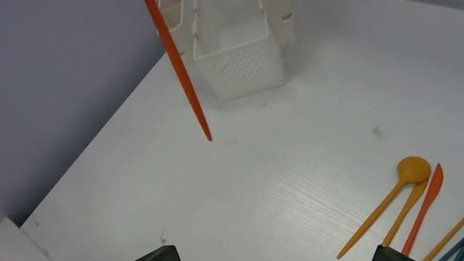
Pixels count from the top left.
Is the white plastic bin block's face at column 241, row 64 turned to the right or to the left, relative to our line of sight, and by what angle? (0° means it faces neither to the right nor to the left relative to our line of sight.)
2° right
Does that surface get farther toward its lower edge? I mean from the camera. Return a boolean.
true
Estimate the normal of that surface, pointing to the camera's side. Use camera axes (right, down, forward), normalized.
[0.01, 0.80, -0.60]
